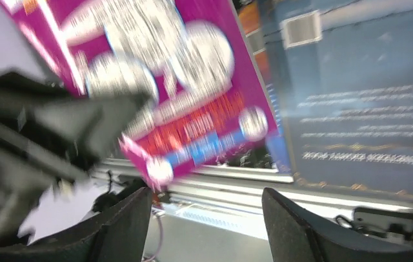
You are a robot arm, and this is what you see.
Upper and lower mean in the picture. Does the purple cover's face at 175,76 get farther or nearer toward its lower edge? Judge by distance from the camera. Farther.
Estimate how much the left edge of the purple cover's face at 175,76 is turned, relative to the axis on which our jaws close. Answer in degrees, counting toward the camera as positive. 1
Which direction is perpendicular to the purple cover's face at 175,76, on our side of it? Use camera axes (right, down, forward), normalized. x=0.01, y=0.36, z=-0.93
